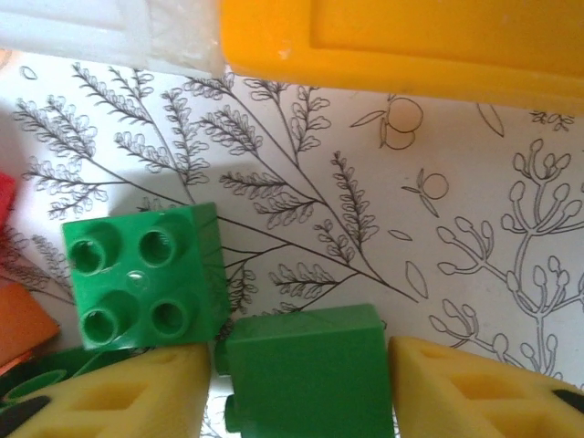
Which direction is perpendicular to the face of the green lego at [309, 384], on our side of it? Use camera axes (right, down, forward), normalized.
x=-0.05, y=0.05, z=-1.00

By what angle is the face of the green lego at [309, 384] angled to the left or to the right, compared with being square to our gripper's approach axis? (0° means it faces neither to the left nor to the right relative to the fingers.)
Left by 3 deg.

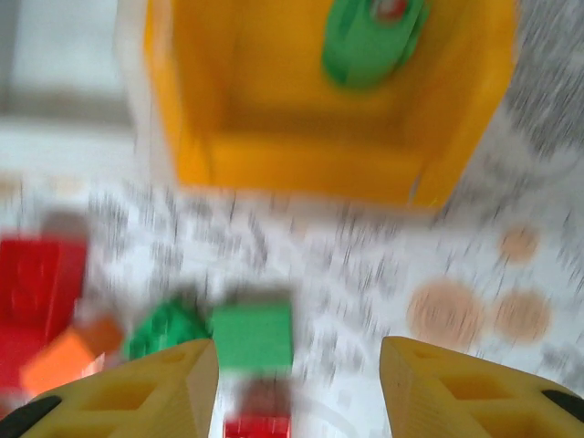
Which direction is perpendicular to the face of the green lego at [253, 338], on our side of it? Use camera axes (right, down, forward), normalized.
x=0.01, y=-0.08, z=-1.00

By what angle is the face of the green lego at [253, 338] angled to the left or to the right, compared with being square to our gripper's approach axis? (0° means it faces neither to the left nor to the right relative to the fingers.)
Right by 1 deg.

